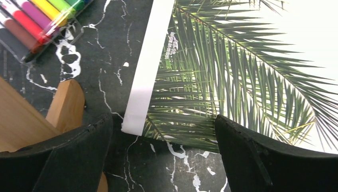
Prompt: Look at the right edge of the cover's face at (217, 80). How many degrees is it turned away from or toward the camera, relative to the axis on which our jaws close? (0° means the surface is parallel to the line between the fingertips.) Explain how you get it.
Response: Normal (right, down, forward): (0.04, -0.06, -1.00)
Line between the fingertips: (1.00, 0.00, 0.02)
Result: Away by 1 degree

